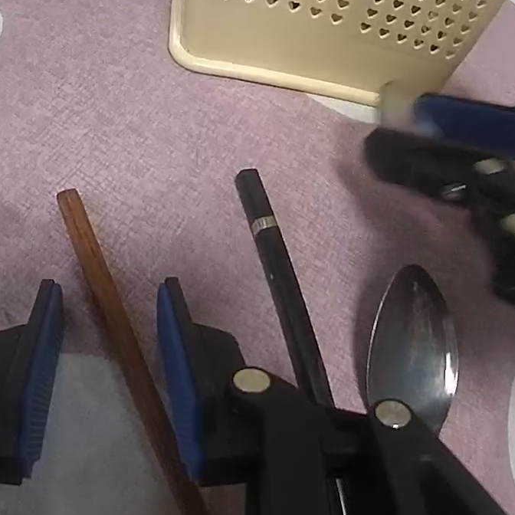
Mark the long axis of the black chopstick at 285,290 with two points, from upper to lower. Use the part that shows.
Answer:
242,169 and 321,411
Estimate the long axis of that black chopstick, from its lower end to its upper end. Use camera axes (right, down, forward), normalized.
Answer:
x=-0.31, y=-0.90, z=0.31
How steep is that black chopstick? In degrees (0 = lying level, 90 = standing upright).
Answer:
2°
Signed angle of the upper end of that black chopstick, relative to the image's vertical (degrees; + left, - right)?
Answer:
18
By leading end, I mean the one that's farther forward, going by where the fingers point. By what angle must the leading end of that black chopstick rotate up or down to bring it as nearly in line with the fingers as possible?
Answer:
turn it down by 41°
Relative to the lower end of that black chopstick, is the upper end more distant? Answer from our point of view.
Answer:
yes
